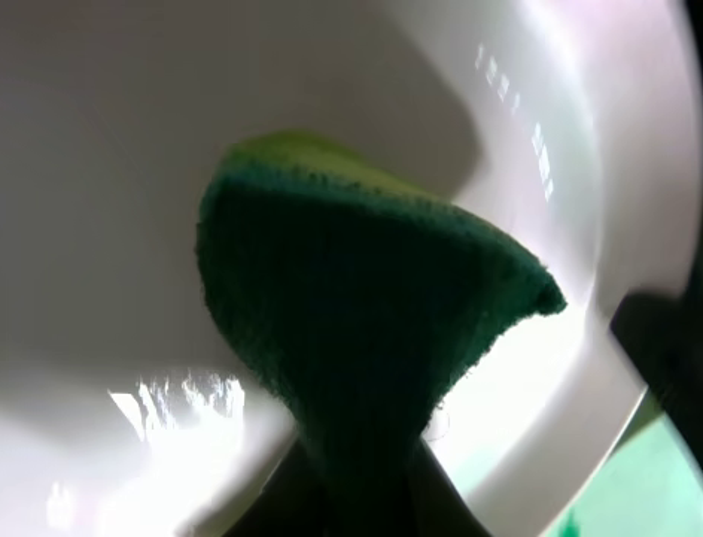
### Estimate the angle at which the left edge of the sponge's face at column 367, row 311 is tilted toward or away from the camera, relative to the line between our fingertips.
toward by 2 deg

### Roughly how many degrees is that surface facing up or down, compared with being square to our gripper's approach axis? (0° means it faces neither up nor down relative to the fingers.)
up by 26 deg

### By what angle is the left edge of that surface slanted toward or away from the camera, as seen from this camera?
toward by 3 deg

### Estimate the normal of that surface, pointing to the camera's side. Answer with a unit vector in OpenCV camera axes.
[0.03, 0.01, -1.00]

